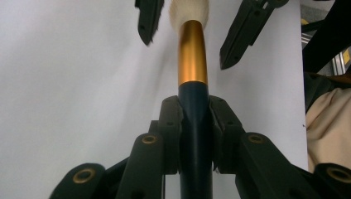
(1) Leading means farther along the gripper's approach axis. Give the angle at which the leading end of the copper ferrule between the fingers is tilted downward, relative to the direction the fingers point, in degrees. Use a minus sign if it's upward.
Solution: -50
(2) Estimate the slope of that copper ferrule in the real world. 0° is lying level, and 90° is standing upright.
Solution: 1 degree
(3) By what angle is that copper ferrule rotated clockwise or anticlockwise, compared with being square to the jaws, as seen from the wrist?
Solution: 0 degrees
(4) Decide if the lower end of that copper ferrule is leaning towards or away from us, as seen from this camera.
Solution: towards
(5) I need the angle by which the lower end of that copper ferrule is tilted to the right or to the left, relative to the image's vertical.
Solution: right by 2 degrees
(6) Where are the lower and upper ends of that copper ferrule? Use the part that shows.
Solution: x=192, y=84 and x=190, y=20
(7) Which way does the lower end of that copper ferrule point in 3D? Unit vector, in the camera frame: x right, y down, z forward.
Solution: [-0.01, 0.93, -0.38]
